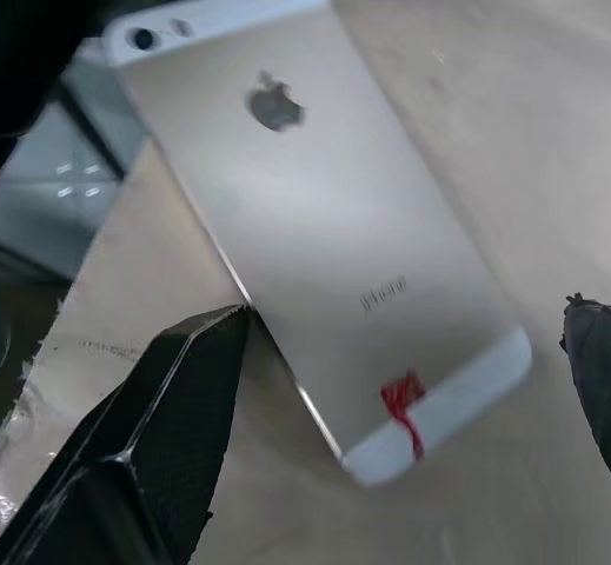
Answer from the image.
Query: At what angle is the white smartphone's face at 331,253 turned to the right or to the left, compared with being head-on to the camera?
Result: 12° to the right.
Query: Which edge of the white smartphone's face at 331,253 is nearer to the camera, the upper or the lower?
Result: The lower edge.
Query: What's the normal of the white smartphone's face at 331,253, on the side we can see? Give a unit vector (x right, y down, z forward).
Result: [0.15, -0.23, -0.96]
